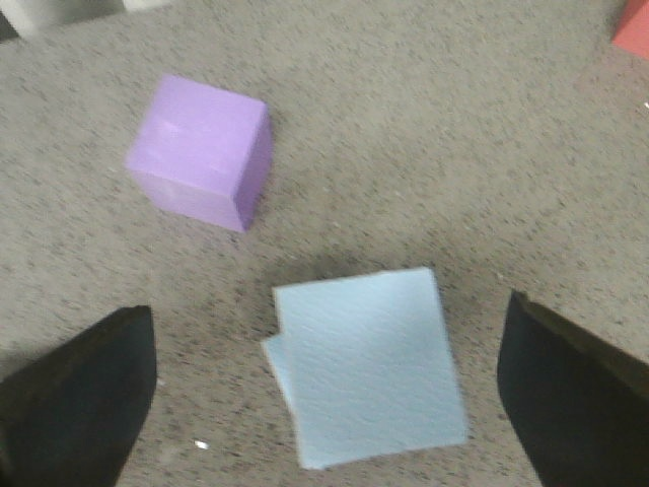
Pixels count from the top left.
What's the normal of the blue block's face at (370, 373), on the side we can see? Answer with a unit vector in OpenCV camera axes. x=0.03, y=-0.28, z=-0.96
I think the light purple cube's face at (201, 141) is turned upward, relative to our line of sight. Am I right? yep
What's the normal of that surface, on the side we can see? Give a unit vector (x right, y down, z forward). x=0.06, y=-0.27, z=-0.96
